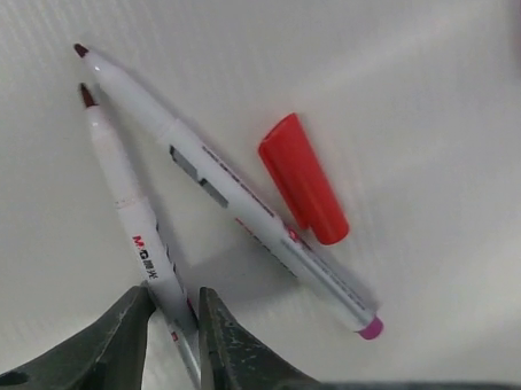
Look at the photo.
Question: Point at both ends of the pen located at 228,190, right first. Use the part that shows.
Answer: 378,335 and 76,44

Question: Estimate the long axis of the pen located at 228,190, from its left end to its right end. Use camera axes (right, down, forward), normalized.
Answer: (0.68, 0.67, 0.28)

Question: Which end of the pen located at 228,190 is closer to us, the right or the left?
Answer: Left

